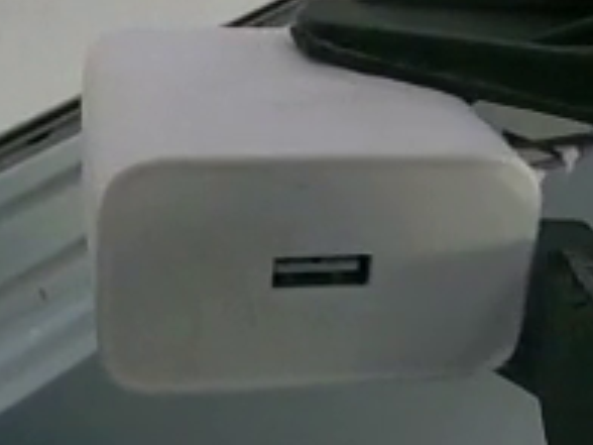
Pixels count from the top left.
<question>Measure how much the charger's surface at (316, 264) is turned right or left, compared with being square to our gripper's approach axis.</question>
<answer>Right by 15°.</answer>
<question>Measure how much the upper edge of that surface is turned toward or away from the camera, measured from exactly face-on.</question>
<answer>Toward by 27°.</answer>
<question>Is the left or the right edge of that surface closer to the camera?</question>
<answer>Left.</answer>
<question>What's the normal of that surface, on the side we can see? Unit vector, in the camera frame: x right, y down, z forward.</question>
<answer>(0.20, 0.42, -0.88)</answer>
